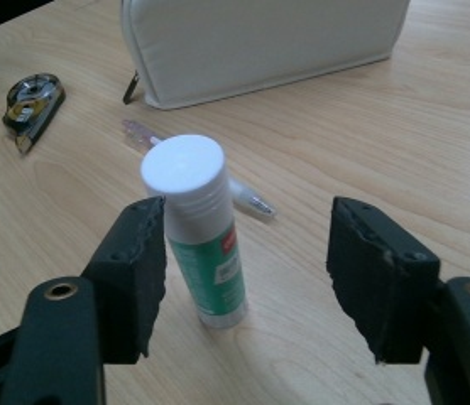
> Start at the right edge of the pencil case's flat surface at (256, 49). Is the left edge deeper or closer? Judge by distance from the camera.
Closer.
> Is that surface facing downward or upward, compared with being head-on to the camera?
Down.
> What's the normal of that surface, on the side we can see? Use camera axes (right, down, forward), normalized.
[0.29, 0.78, -0.55]
